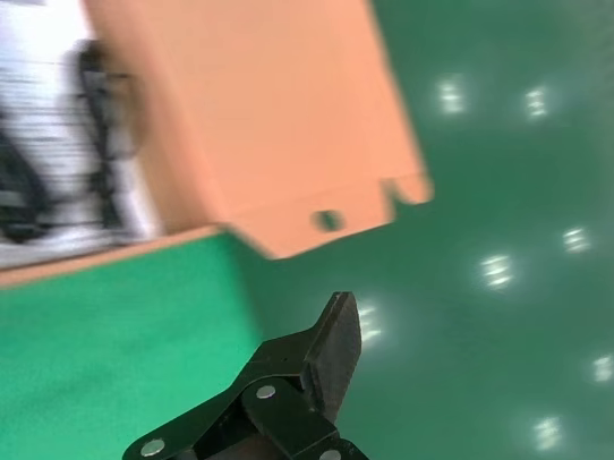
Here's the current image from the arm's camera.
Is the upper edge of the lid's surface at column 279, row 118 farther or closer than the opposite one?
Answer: Farther.
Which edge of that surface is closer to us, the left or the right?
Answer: The left edge.
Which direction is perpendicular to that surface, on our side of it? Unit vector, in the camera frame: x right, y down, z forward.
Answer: x=0.47, y=-0.15, z=-0.87
